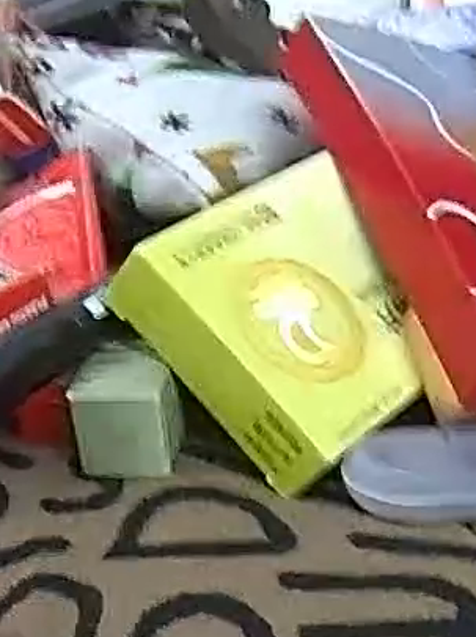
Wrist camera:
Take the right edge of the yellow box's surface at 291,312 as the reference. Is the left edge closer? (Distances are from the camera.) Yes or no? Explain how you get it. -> Normal (right, down, forward): (0.42, -0.56, -0.71)
Result: Yes.
